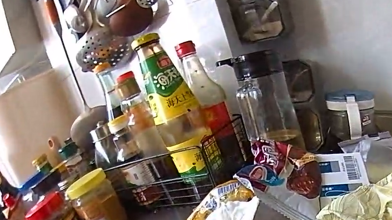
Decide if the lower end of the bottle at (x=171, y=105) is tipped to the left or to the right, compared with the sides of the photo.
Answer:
Right.
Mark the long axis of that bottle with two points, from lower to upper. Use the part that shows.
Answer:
(x=197, y=178) and (x=147, y=33)
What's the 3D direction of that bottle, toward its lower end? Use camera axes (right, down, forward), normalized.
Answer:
[0.31, 0.95, 0.02]
